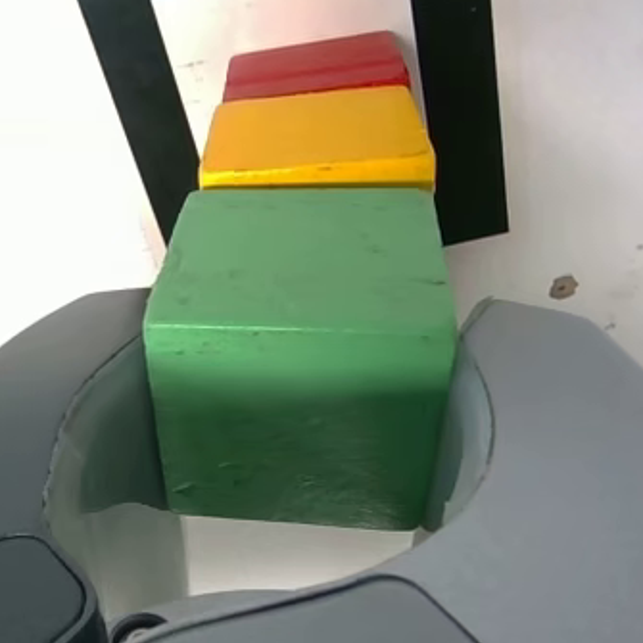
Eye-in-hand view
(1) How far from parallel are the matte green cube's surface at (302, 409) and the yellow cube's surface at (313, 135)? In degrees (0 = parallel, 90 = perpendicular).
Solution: 85 deg.
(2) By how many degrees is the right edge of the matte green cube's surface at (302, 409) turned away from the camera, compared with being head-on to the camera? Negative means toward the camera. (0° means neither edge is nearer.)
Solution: -3
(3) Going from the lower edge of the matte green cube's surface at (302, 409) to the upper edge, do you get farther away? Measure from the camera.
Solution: No.
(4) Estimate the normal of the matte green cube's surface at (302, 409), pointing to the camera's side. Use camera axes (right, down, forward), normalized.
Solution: (-0.02, 0.49, -0.87)
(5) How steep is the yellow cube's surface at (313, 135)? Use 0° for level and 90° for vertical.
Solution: 89 deg.
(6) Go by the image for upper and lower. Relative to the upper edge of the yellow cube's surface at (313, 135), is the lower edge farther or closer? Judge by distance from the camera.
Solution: Closer.
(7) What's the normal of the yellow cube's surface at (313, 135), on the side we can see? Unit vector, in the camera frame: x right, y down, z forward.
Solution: (0.00, -0.83, -0.56)
